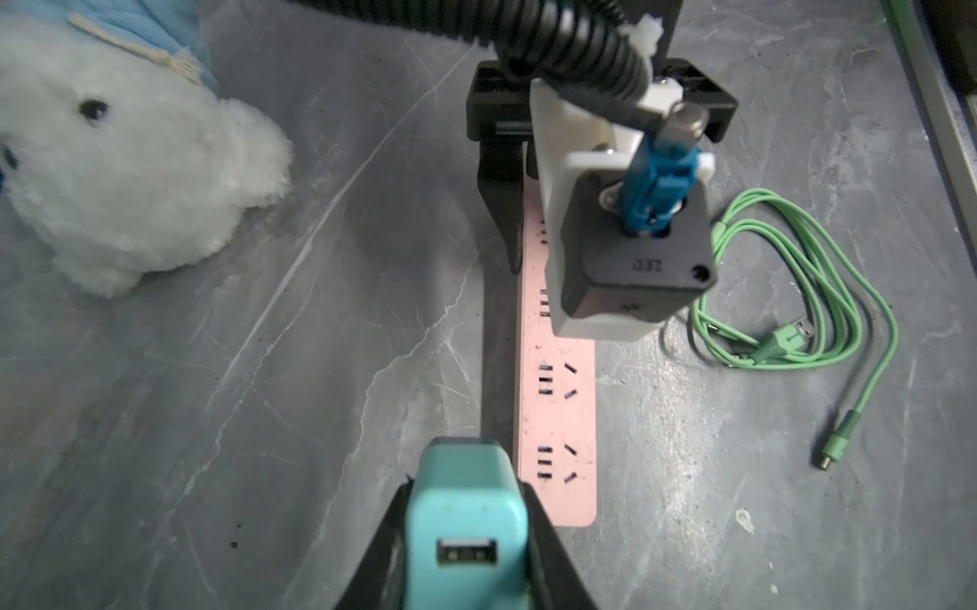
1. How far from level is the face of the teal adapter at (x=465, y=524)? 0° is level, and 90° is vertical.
12°
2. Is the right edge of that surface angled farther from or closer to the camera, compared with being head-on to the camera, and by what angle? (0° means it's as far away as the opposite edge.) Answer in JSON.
{"direction": "farther", "degrees": 2}
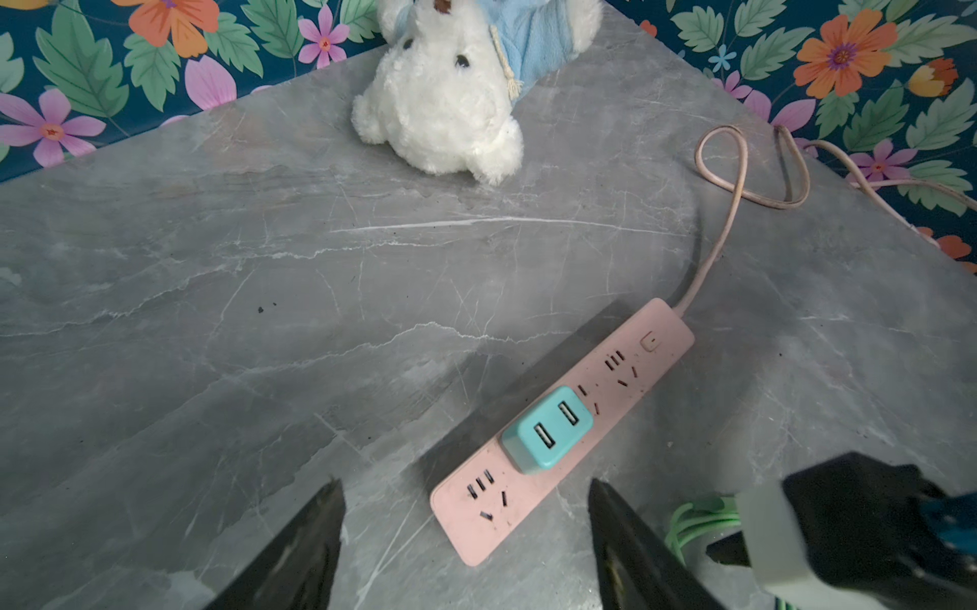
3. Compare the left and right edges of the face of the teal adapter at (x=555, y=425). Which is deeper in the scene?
the right edge
